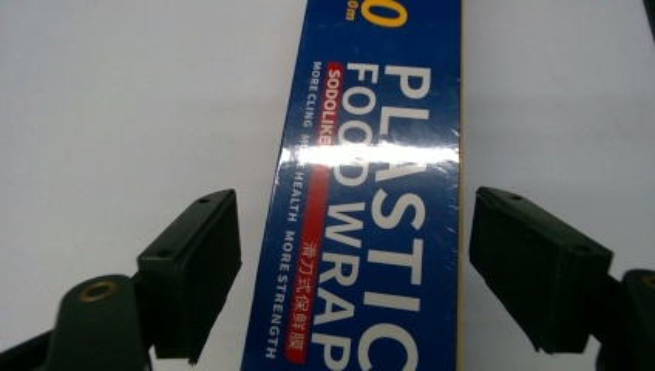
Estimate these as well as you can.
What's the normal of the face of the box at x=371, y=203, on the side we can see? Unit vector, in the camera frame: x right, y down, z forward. x=-0.07, y=-0.30, z=-0.95
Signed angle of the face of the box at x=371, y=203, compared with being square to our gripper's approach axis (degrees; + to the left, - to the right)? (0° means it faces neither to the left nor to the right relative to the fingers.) 6
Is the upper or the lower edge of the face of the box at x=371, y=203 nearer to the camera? Lower
